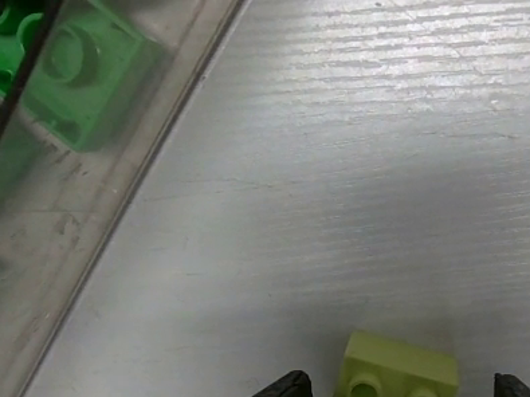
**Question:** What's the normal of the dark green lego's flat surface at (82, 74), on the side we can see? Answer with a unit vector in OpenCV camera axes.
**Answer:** [-0.35, -0.02, -0.94]

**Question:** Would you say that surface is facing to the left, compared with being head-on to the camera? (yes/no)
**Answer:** yes

